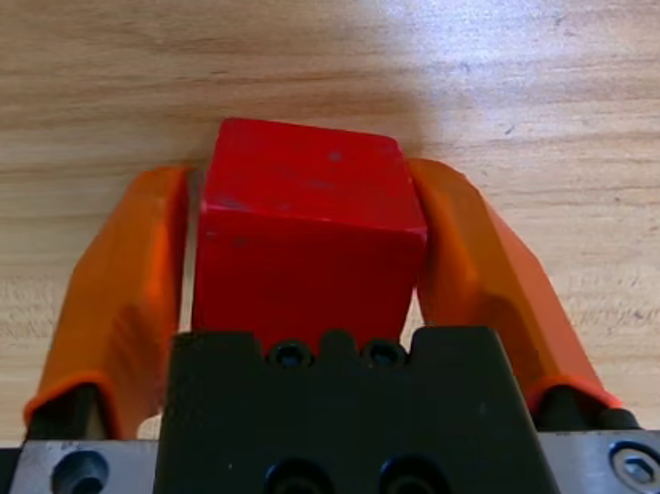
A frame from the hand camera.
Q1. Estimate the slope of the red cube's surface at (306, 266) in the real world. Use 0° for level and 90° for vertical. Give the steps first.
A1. Normal (right, down, forward): x=0.06, y=0.59, z=-0.81
Up: x=0.05, y=0.56, z=-0.83
Result: 2 degrees

